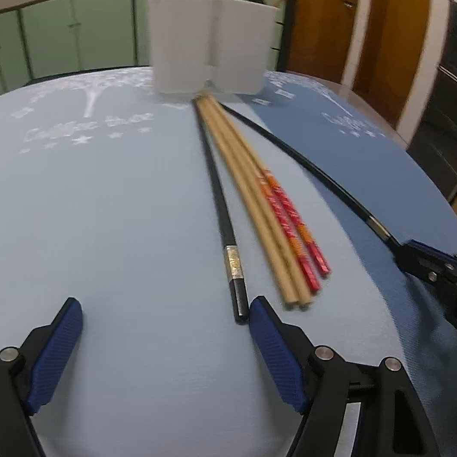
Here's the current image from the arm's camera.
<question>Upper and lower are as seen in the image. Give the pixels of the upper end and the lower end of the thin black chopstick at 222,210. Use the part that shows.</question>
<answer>193,100 and 243,322</answer>
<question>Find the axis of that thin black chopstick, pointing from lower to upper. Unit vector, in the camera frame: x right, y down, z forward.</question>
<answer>(-0.17, -0.77, 0.62)</answer>
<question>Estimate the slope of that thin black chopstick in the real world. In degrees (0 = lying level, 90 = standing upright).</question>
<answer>1°</answer>
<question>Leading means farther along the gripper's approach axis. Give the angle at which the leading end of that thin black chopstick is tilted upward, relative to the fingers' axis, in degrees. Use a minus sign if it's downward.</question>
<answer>35</answer>
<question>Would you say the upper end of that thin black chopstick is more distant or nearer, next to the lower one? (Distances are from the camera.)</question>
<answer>more distant</answer>
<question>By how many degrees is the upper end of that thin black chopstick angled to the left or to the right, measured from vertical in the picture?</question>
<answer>13° to the left</answer>
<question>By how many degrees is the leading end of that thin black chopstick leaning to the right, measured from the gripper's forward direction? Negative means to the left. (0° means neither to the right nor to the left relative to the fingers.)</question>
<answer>-1</answer>
